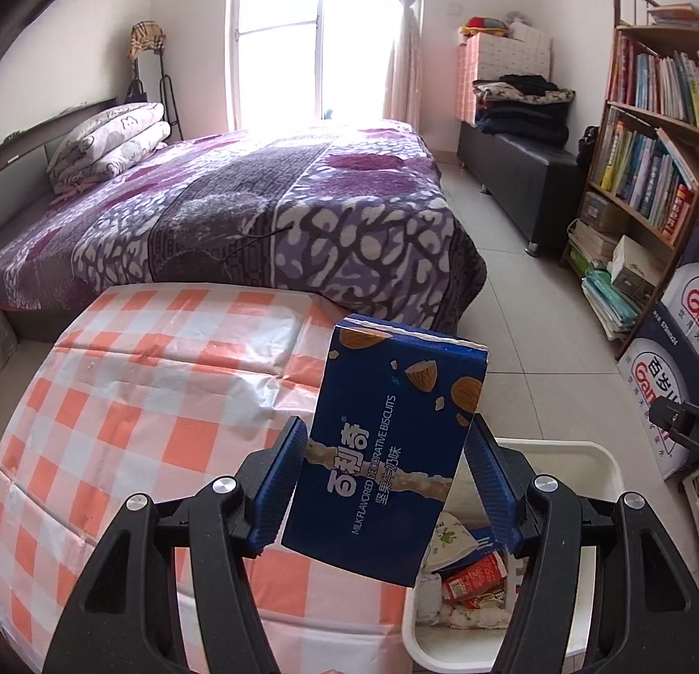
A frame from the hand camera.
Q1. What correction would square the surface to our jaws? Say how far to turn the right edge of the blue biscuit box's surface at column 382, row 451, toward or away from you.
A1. turn it away from me by 8°

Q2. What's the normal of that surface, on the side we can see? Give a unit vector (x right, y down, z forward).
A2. (-0.23, -0.12, -0.96)

